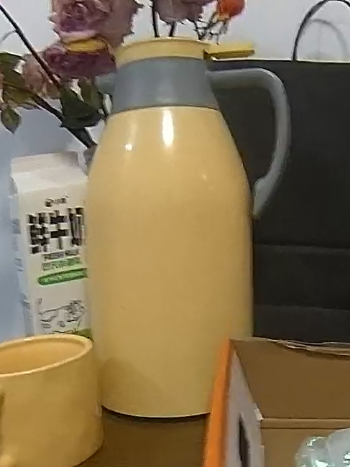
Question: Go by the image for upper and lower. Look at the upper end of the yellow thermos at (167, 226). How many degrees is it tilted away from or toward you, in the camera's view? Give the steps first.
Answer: Ends: upper (177, 37); lower (164, 418)
Axis, lower to upper (right, down, forward): x=0.02, y=-1.00, z=0.06
Result: 5° away

